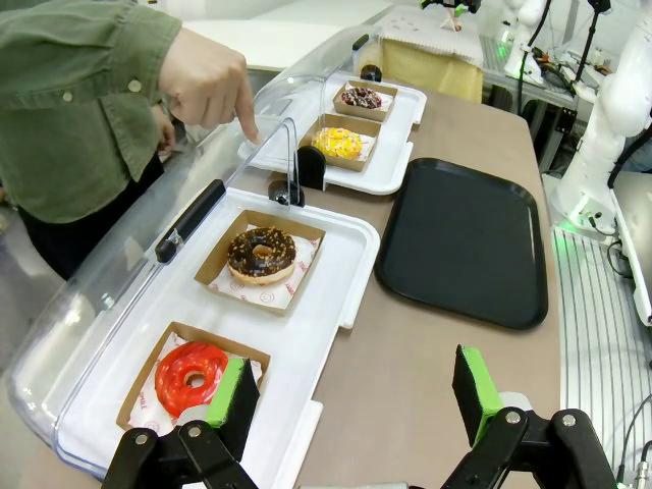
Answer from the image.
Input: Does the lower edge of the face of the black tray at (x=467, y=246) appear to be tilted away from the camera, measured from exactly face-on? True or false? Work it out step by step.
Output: Normal (right, down, forward): x=0.05, y=-0.67, z=-0.74
Result: false
